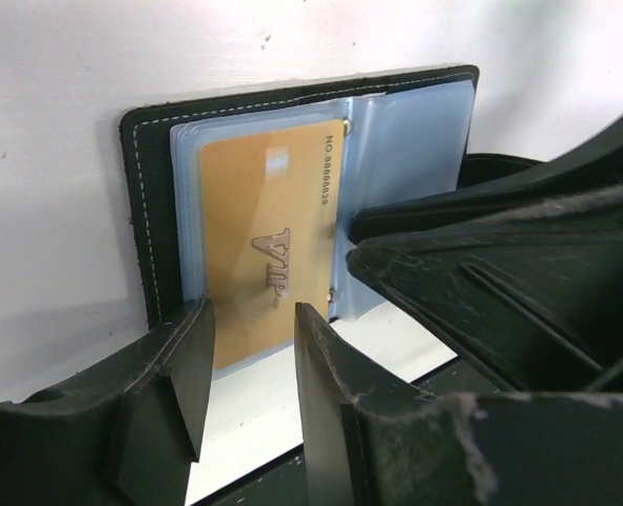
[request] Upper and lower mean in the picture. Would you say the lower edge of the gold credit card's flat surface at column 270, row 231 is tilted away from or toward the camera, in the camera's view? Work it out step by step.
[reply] Normal (right, down, forward): (0.62, 0.41, -0.67)
Result: Away
